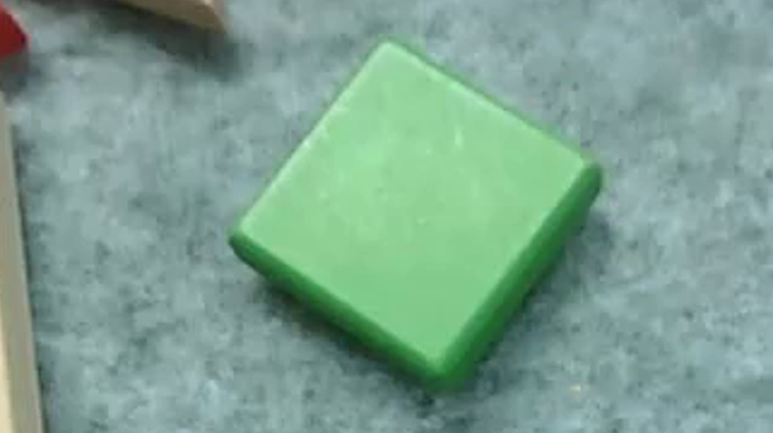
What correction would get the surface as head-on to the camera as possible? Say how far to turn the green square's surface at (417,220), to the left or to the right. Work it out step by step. Normal (right, down, forward): (-0.19, -0.47, -0.87)
Result: turn it to the right by 10 deg
